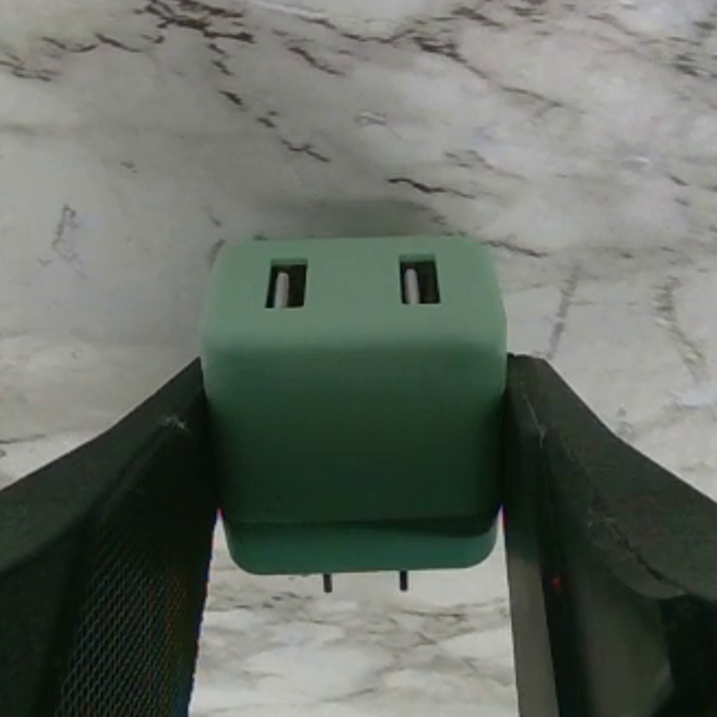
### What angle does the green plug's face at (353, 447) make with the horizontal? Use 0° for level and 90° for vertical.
8°.

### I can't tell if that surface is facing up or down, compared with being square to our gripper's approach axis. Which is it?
Up.

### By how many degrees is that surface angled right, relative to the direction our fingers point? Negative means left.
0

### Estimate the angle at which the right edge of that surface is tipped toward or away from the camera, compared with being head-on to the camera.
3° toward.

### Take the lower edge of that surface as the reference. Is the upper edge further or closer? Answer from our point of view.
Closer.

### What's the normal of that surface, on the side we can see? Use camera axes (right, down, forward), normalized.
x=-0.04, y=0.52, z=-0.85

